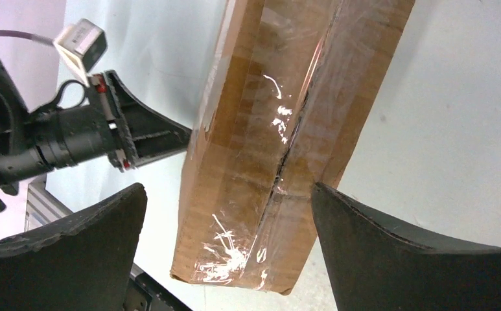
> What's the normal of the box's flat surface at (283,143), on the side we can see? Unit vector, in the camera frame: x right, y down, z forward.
(0.11, 0.26, -0.96)
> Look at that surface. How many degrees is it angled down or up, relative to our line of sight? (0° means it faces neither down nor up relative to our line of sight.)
13 deg down.
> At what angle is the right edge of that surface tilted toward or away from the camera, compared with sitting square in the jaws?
3 deg away from the camera.
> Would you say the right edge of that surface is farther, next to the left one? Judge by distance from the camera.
Yep.
